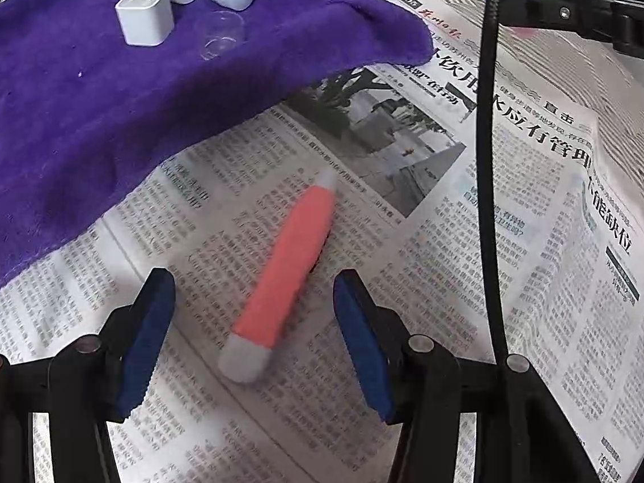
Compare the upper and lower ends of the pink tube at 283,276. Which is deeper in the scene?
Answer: the upper end
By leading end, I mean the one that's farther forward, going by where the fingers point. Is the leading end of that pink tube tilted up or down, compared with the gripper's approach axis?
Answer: up
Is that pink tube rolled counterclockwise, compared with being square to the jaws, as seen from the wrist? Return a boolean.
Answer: false
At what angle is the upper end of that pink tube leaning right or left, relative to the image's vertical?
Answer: right by 25°
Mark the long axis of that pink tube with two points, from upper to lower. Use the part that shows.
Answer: 331,168 and 232,381
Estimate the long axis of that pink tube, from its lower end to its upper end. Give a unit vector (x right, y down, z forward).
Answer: x=0.34, y=-0.85, z=0.41
